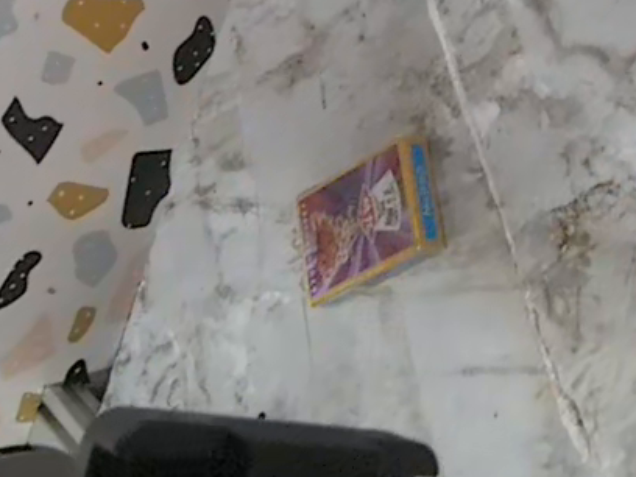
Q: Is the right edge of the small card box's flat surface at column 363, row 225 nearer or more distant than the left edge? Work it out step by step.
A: Normal (right, down, forward): [-0.76, -0.08, -0.65]
Result: nearer
